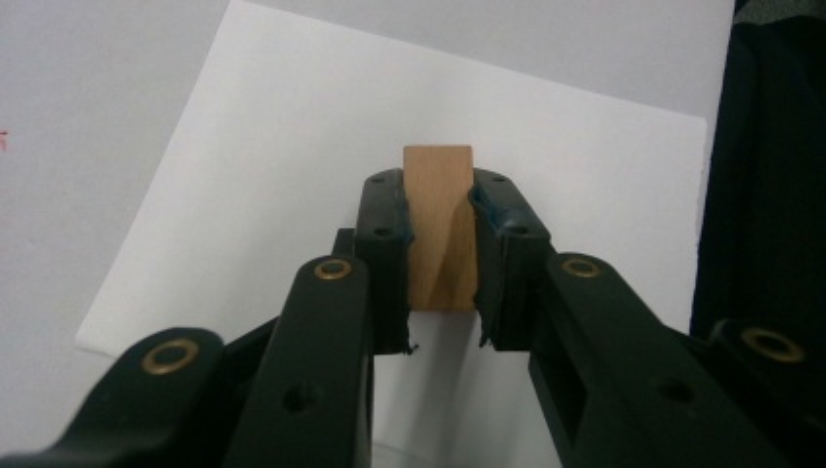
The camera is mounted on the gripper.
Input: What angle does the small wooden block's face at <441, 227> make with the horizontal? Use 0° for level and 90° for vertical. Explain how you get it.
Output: Normal (right, down, forward): x=-0.01, y=-0.06, z=-1.00
Up: x=-0.01, y=-0.21, z=-0.98
Result: 9°
